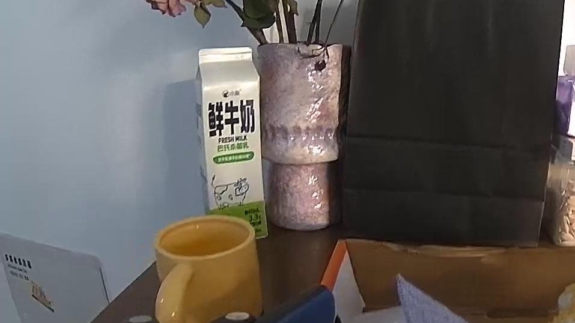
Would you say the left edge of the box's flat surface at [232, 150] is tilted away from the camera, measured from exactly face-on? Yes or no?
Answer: no
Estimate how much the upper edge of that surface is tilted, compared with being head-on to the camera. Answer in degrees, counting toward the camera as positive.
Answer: 10
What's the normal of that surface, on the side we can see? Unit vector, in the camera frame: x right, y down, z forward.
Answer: (0.32, 0.19, -0.93)
